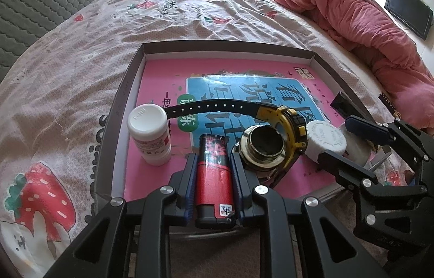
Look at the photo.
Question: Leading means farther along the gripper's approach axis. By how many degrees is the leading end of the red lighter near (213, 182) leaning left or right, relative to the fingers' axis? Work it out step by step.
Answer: Ends: upper (212, 134); lower (215, 229)
Axis, lower to upper (right, down, forward): x=-0.03, y=-0.73, z=0.68
Fingers: x=-0.02, y=-0.40, z=0.92
Result: 1 degree left.

